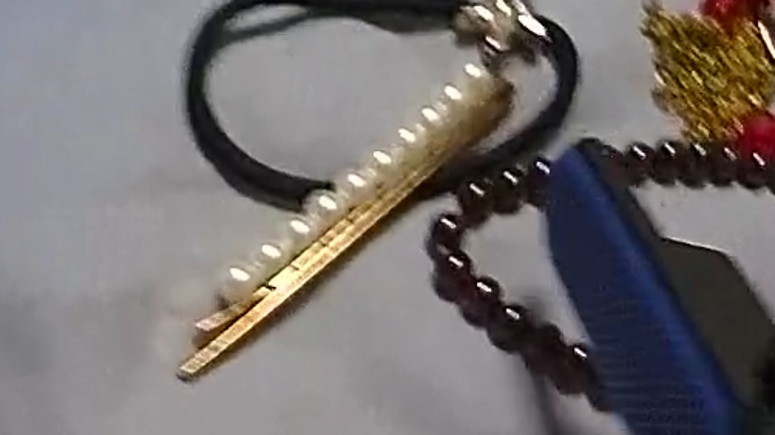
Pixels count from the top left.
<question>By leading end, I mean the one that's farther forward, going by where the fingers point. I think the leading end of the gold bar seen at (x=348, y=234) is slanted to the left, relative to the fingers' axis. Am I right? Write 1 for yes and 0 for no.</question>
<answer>0</answer>
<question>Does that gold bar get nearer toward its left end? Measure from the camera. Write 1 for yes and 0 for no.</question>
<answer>1</answer>
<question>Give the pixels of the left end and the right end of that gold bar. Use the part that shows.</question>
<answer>(x=176, y=373) and (x=512, y=86)</answer>
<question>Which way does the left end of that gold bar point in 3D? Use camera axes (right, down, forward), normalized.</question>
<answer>[-0.69, 0.62, -0.38]</answer>
